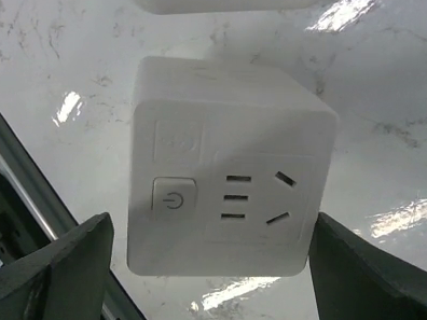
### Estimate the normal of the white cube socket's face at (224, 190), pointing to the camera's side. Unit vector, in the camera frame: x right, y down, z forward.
[0.10, 0.41, -0.91]

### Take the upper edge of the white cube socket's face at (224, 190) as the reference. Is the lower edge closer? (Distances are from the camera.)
no

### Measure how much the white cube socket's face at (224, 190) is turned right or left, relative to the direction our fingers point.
6 deg right

